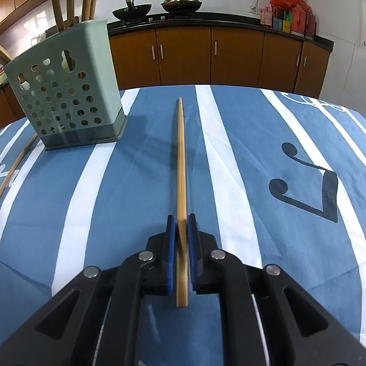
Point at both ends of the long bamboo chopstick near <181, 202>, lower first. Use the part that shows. <182, 306> and <180, 97>
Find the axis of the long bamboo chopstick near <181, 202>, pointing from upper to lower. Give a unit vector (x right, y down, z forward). [0.01, 0.77, -0.64]
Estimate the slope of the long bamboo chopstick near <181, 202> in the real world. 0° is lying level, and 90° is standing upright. 1 degree
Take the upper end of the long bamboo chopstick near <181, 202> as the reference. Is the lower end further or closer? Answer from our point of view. closer
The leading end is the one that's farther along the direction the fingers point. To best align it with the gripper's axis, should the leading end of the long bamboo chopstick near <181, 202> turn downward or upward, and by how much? turn it 34 degrees down
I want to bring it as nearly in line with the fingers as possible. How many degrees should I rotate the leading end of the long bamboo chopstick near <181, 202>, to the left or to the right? 0 degrees
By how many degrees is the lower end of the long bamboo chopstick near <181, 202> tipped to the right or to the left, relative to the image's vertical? 1 degree right
